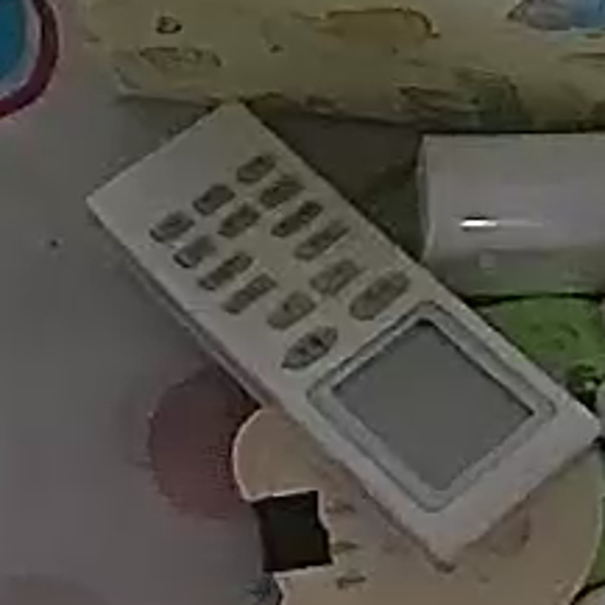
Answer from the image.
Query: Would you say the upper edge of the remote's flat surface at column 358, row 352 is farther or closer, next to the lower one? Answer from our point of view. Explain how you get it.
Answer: Normal (right, down, forward): (-0.05, -0.44, -0.90)
Result: farther
